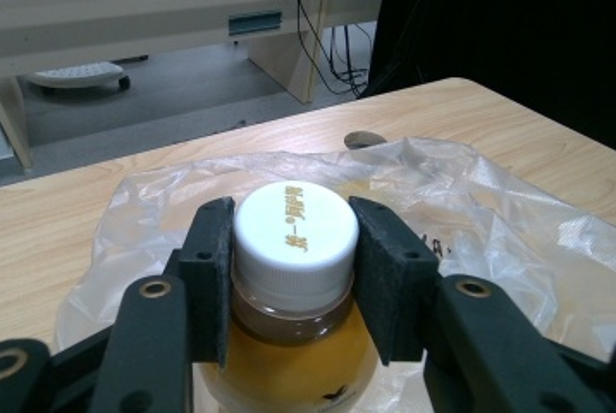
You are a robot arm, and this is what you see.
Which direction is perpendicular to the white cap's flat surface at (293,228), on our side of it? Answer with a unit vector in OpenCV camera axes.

x=0.11, y=-0.77, z=-0.63

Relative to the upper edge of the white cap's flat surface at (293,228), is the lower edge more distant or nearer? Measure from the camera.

nearer

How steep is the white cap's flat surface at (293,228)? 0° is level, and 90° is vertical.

4 degrees

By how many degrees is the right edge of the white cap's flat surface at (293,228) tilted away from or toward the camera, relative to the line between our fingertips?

1 degree away from the camera

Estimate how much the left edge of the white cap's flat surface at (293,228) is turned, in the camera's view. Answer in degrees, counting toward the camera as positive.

7

